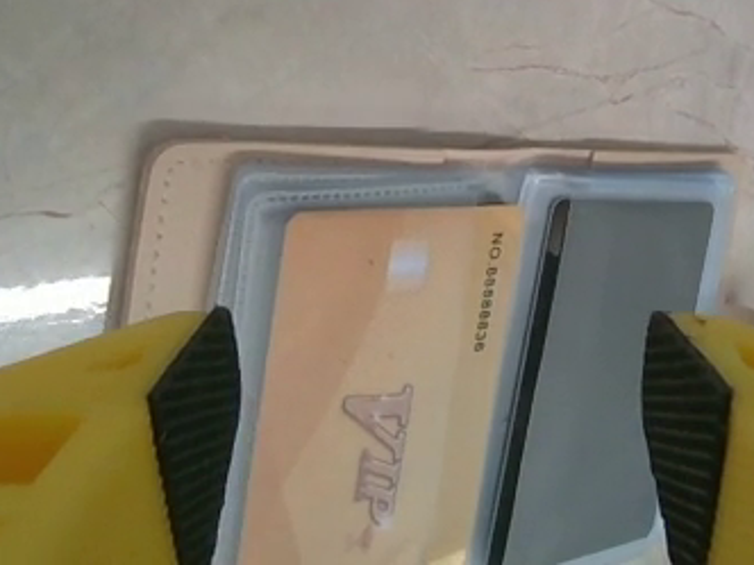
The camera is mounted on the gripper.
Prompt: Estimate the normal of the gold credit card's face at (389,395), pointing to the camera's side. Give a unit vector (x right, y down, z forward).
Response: x=0.50, y=0.35, z=-0.79

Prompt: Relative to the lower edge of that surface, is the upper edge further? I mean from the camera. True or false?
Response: False

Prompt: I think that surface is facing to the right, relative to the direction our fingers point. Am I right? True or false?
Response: True

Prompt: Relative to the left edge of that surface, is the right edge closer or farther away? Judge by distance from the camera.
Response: Farther away

